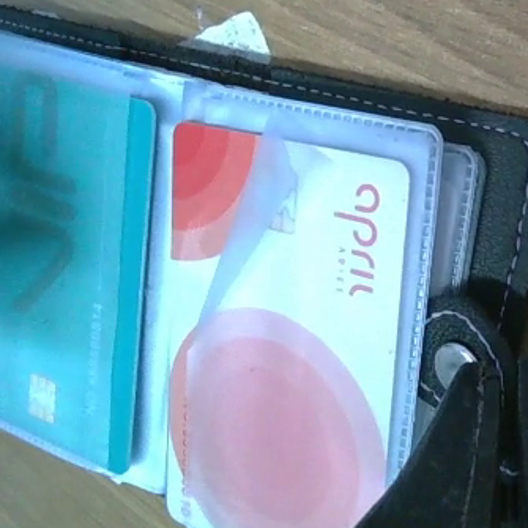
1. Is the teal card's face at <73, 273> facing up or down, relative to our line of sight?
Down.
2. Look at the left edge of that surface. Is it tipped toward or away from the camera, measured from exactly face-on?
Away from the camera.
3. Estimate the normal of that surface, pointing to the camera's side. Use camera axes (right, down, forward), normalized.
[-0.71, 0.20, -0.68]
